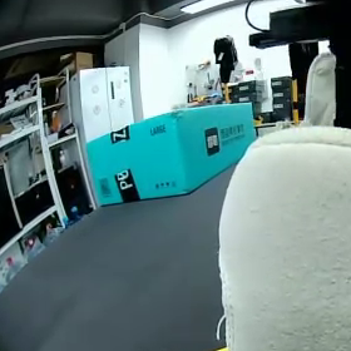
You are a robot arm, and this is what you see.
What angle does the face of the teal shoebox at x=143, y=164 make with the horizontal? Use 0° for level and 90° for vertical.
89°
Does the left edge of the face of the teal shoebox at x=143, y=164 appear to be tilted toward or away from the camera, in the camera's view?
away
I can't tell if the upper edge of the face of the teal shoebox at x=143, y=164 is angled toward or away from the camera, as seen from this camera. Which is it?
toward
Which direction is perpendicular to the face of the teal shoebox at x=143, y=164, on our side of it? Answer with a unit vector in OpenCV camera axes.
[-0.54, 0.30, -0.79]
